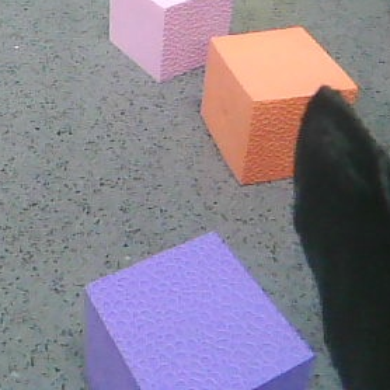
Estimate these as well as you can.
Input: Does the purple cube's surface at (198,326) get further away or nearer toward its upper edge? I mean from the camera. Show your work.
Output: Normal (right, down, forward): [0.09, -0.69, -0.72]
Result: further away
